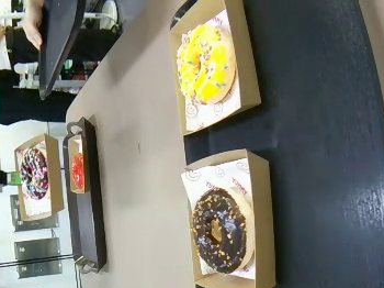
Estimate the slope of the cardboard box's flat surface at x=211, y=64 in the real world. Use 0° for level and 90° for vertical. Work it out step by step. Normal (right, down, forward): (-0.83, -0.05, -0.56)
Up: (-0.87, 0.00, -0.50)
Result: 5°
